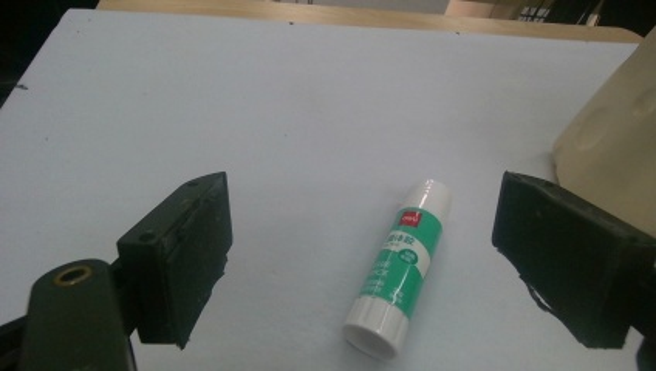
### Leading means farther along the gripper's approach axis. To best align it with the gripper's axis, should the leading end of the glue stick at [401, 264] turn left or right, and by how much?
Turn it 29 degrees left

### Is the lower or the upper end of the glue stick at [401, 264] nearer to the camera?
The lower end

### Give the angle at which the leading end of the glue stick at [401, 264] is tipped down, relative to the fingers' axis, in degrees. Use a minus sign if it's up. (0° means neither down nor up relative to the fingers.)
-26

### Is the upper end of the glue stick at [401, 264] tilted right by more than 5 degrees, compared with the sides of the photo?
Yes

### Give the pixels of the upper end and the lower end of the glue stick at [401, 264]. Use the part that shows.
[434, 181] and [366, 353]

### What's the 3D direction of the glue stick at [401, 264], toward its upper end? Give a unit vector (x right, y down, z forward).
(0.45, -0.63, 0.64)

